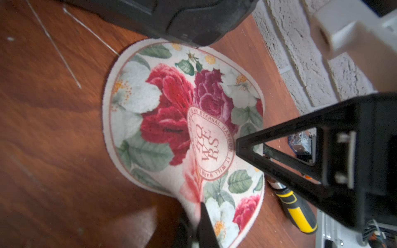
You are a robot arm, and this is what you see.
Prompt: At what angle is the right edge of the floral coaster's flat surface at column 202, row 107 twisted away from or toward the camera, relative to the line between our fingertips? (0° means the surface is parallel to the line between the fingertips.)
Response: 36 deg away

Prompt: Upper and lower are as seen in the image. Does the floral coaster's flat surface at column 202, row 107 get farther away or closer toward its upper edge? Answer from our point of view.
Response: Farther away

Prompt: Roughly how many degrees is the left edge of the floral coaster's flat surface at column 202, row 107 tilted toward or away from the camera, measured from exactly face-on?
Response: 41 deg toward

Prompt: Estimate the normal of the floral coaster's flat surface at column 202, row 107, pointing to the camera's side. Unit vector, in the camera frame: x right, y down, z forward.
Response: [0.60, -0.22, -0.77]

